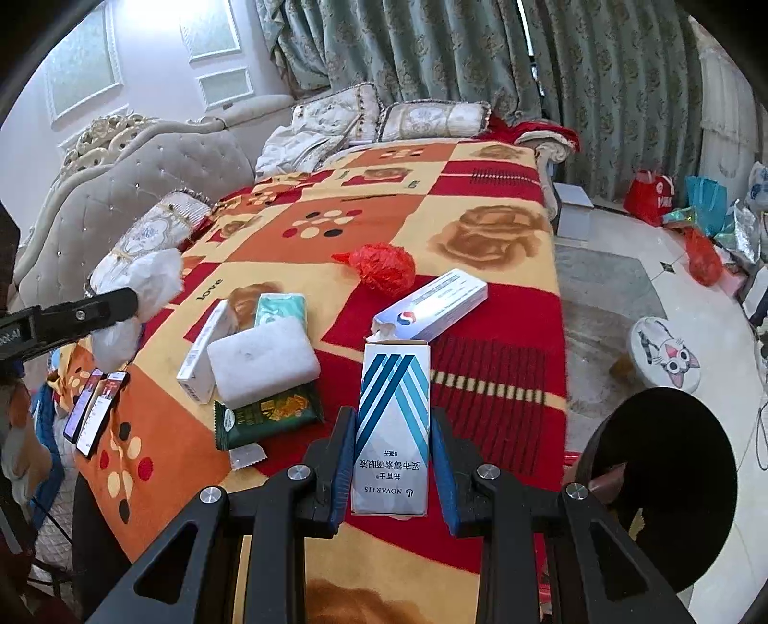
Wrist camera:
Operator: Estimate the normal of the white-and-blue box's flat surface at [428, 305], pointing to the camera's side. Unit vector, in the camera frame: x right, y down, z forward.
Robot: x=-0.18, y=-0.71, z=-0.68
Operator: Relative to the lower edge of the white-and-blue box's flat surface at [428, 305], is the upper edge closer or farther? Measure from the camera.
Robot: farther
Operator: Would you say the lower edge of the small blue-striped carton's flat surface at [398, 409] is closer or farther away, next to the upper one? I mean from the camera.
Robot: closer
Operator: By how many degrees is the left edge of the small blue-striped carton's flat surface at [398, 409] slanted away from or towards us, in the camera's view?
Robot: 7 deg away from us
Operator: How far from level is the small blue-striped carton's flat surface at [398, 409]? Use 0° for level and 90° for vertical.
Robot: 12 deg
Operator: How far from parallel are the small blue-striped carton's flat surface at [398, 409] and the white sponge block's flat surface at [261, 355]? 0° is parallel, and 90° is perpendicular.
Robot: 21 deg
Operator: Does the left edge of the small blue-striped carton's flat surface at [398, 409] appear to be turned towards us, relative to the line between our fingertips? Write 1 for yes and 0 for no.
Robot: 0
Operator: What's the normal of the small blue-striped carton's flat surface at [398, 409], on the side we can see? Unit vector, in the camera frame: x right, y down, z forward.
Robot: x=-0.16, y=-0.58, z=-0.80
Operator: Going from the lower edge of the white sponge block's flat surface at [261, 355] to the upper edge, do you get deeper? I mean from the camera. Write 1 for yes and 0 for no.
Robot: 1
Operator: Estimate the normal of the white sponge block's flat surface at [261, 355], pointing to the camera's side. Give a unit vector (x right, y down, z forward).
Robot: x=0.06, y=-0.33, z=-0.94
